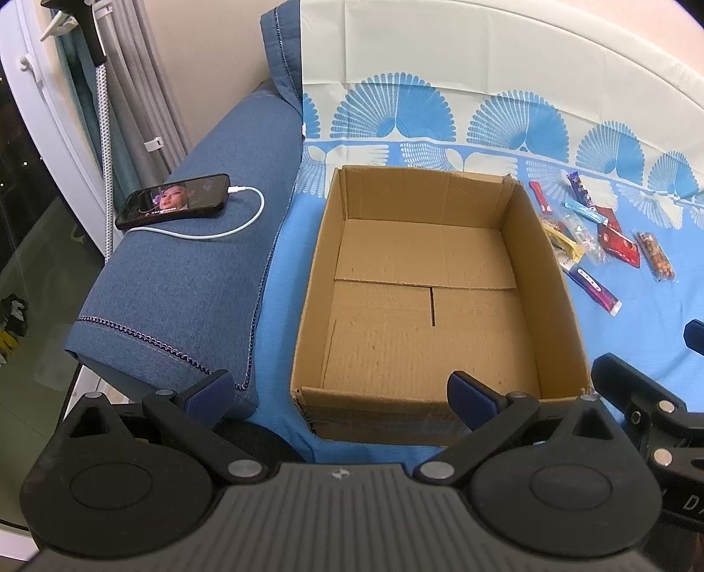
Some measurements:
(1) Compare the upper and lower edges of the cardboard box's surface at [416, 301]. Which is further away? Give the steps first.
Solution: Normal (right, down, forward): [-0.04, -0.63, -0.78]
Result: the upper edge
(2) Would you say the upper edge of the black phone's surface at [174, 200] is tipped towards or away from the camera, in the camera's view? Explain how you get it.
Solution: Normal (right, down, forward): [0.03, -0.60, -0.80]
Result: away from the camera
